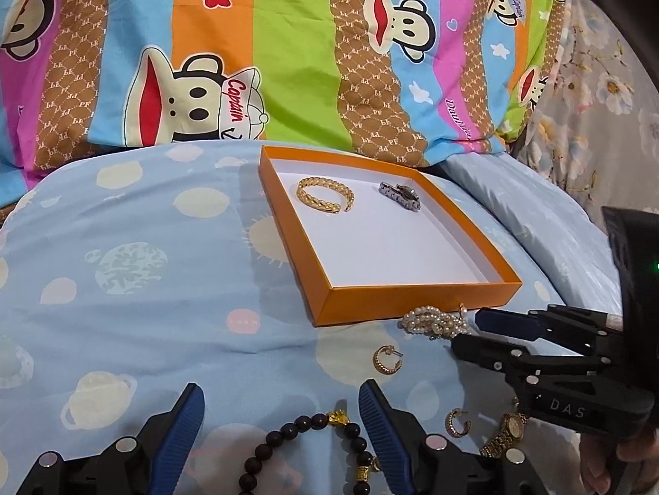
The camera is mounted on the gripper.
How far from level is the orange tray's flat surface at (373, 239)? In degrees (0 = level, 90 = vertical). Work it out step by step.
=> Normal (right, down, forward): x=0.28, y=-0.75, z=-0.60
Up: x=0.28, y=-0.75, z=-0.60
Result: 0 deg.
